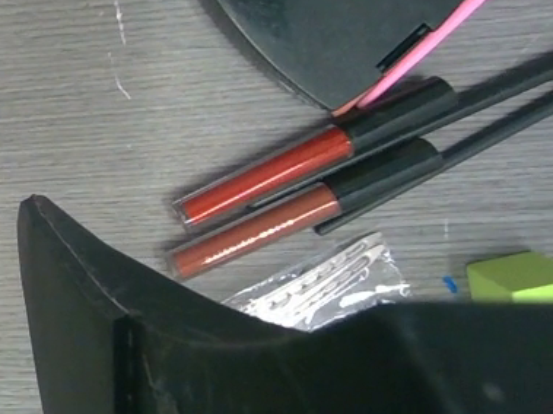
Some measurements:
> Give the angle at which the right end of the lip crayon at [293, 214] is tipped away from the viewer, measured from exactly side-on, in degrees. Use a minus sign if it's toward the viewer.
12
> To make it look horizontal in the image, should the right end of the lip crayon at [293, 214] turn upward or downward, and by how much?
Turn it 25 deg down.
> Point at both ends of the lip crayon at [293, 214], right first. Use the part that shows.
[435, 149] and [171, 270]
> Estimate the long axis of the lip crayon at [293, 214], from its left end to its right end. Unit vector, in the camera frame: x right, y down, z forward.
x=0.86, y=-0.47, z=0.19
